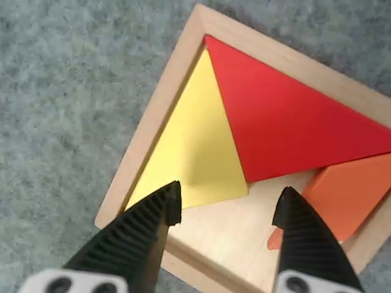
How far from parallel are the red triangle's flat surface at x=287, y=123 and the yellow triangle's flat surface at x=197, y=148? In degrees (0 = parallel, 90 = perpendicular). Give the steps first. Normal (right, down, forward): [-0.27, 0.16, -0.95]
Other normal: [-0.27, 0.15, -0.95]
Result: 0°
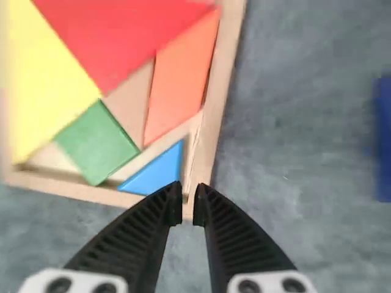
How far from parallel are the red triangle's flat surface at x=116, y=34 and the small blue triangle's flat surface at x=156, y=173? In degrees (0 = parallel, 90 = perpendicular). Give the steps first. Normal (right, down, forward): [-0.14, 0.26, -0.95]
Other normal: [-0.10, 0.30, -0.95]
Result: 3°
